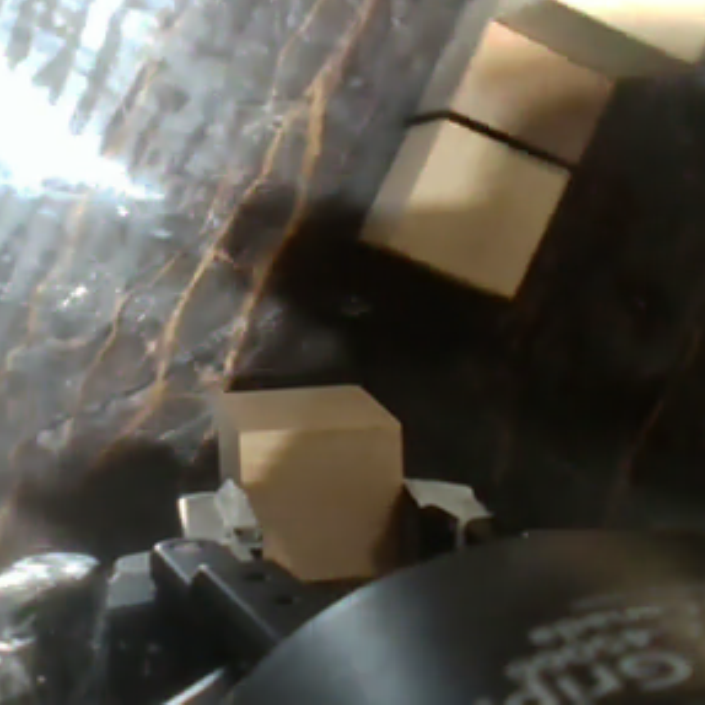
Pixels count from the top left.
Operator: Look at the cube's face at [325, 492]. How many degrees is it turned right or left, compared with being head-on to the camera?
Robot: Right by 13 degrees
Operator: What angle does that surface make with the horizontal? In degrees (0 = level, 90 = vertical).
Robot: 8 degrees
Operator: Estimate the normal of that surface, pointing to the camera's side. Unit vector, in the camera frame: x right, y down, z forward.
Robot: (0.25, 0.03, -0.97)
